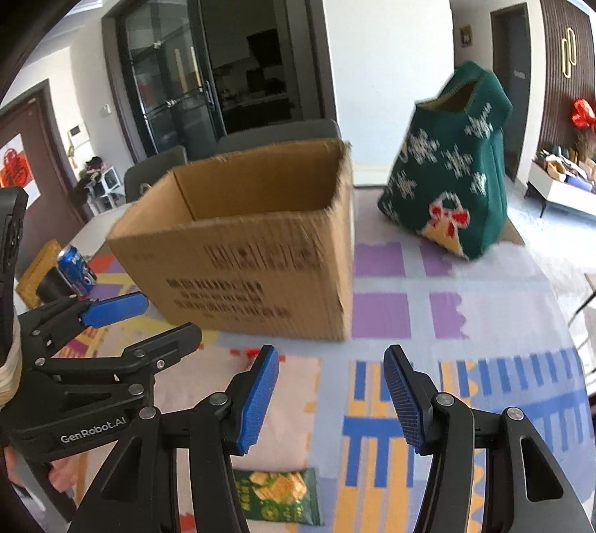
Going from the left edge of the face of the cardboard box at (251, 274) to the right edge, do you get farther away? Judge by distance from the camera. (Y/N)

N

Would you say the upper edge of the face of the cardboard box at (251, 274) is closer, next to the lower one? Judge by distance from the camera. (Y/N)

Y

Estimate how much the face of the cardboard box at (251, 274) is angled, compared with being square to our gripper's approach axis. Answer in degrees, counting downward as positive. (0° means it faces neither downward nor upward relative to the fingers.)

35

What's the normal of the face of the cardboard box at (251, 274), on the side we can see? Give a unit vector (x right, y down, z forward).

[-0.20, 0.72, -0.66]

